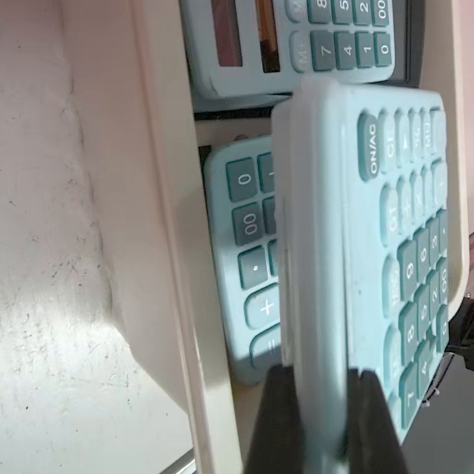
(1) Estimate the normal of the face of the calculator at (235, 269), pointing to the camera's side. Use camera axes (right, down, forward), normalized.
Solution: x=0.37, y=0.26, z=-0.89
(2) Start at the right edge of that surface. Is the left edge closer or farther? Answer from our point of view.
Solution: closer
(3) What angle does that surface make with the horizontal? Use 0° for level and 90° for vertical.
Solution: 15 degrees
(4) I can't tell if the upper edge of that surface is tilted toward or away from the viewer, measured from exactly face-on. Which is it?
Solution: toward the viewer
